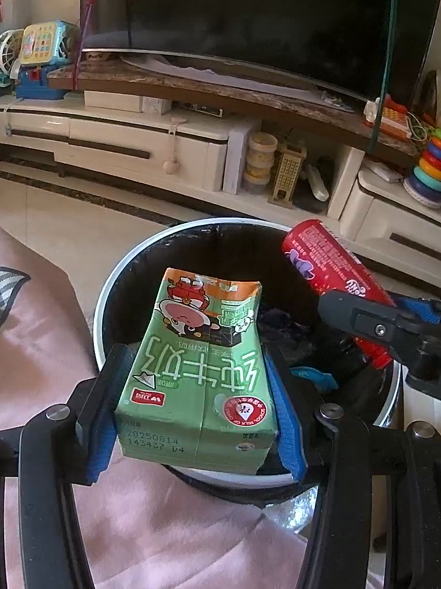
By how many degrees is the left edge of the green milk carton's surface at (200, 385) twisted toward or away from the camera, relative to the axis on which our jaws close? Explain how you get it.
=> Normal (right, down, forward): [0.18, -0.83, -0.54]
Line between the fingertips: [1.00, 0.00, 0.10]
Result: 7 degrees toward
